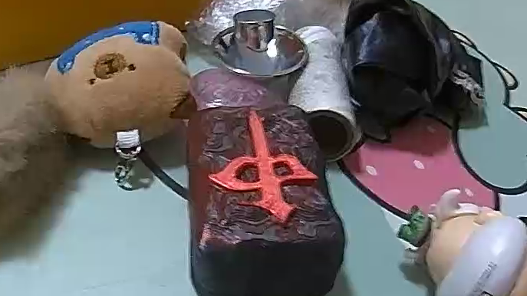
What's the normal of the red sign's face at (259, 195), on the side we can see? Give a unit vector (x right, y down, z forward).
x=0.10, y=-0.72, z=-0.68
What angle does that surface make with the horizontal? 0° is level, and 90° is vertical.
3 deg
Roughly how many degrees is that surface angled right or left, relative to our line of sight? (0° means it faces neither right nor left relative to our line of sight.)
8 deg right
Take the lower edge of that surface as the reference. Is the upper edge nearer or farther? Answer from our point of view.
farther
